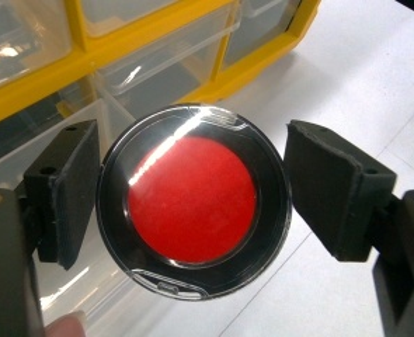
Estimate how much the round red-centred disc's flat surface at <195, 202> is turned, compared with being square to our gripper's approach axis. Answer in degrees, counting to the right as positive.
1
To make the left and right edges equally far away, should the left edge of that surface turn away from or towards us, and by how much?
turn it away from us by 5°
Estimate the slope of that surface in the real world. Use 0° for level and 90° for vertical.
19°
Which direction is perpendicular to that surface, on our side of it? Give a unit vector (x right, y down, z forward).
[0.12, -0.18, -0.98]
